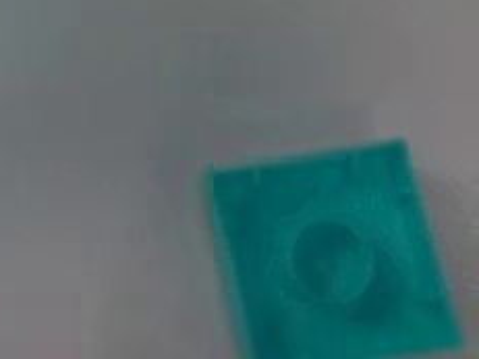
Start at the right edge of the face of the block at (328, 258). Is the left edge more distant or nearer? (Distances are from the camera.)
Nearer.
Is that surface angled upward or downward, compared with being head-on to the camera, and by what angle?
4° up.
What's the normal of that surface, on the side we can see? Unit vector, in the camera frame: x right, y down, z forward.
x=0.18, y=-0.12, z=-0.98
